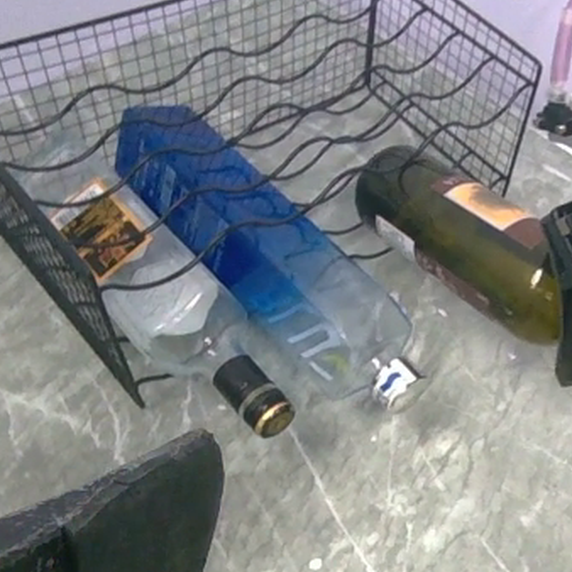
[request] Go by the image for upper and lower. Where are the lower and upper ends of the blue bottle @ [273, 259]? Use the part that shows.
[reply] [397, 397] and [135, 104]
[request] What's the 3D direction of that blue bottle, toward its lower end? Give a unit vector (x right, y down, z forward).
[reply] (0.59, 0.67, -0.45)
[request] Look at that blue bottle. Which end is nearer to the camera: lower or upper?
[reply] Lower.
